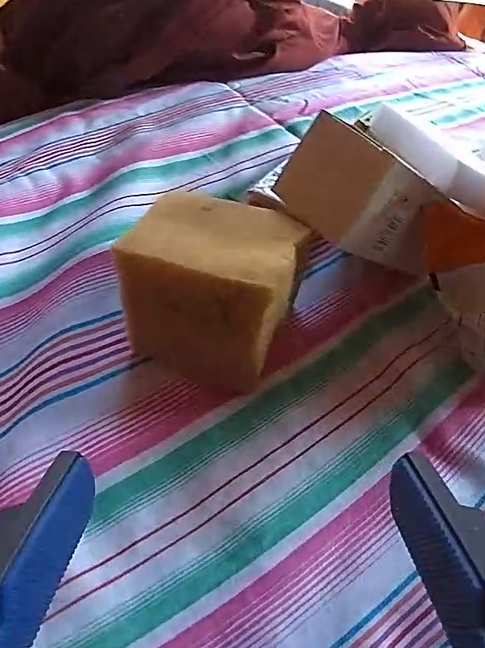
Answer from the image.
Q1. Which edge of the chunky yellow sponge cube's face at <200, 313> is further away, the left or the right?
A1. left

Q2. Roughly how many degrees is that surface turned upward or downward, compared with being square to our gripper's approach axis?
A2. down by 24 degrees

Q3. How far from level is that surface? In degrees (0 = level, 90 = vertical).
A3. 80 degrees

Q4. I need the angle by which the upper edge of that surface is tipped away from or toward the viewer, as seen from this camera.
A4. toward by 39 degrees

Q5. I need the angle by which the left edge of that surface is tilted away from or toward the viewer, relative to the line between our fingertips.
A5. away by 20 degrees

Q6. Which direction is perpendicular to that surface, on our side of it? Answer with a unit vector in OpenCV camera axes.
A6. [-0.34, 0.59, -0.73]

